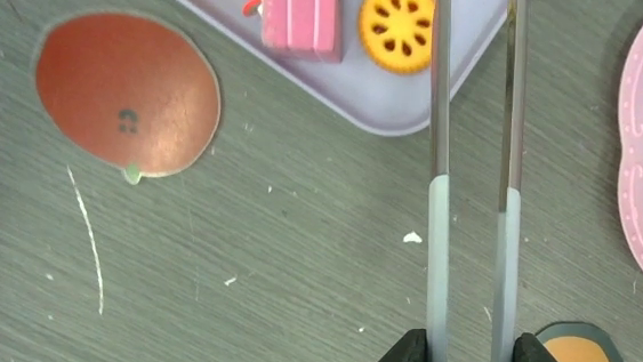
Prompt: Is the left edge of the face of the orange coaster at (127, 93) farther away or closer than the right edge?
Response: Farther away.

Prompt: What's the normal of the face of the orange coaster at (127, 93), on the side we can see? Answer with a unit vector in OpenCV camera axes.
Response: x=-0.17, y=0.02, z=-0.99

